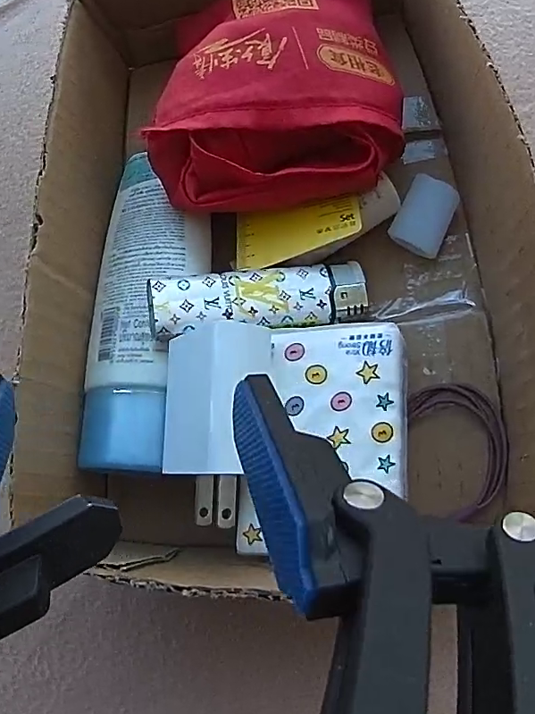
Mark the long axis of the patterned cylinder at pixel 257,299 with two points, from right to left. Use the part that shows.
366,294 and 148,302
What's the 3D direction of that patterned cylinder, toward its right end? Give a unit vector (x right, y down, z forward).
x=0.97, y=-0.05, z=0.25
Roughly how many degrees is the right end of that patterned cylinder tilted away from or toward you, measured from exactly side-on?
Away by 14°
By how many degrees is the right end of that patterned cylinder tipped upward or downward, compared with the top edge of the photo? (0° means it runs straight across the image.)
Up by 2°
